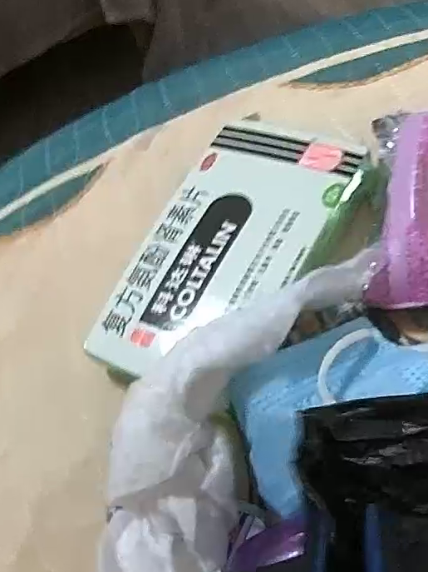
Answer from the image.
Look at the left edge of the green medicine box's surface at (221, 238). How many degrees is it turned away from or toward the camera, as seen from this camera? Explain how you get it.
Normal (right, down, forward): (-0.29, -0.52, -0.81)
Result: 20° away.
